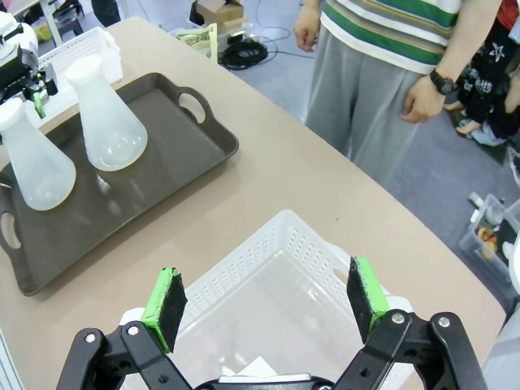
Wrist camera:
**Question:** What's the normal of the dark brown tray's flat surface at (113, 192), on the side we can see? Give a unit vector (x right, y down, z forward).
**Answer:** [0.02, -0.54, -0.84]

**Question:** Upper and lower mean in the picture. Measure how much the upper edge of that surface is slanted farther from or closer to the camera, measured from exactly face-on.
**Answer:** farther by 36°

